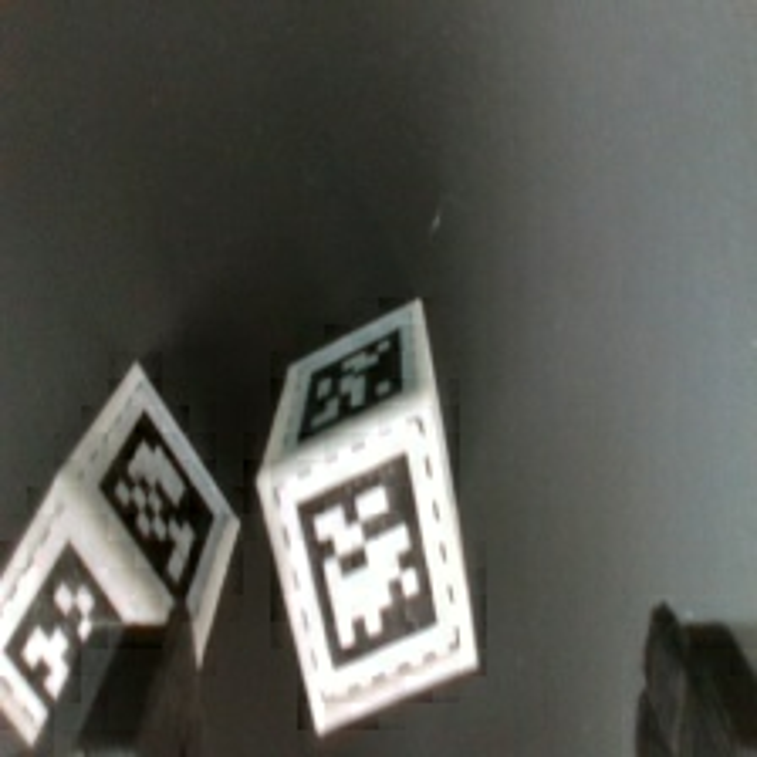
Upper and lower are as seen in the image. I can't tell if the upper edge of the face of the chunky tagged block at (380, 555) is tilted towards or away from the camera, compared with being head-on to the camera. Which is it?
towards the camera
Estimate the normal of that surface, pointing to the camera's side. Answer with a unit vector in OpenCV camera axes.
x=-0.01, y=0.33, z=-0.94
